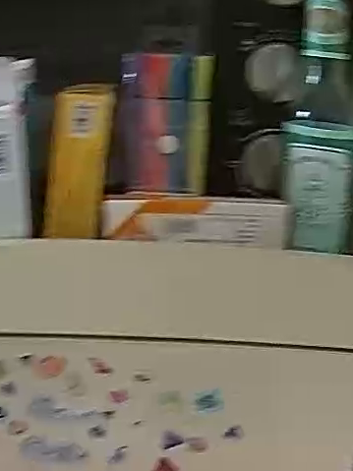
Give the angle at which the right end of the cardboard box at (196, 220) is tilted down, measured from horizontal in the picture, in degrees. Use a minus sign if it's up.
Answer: 3
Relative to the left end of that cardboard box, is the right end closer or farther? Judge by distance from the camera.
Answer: Farther
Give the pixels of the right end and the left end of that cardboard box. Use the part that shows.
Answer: (291, 226) and (102, 216)
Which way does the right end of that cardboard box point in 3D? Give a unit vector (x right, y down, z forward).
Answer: (0.99, 0.04, 0.13)
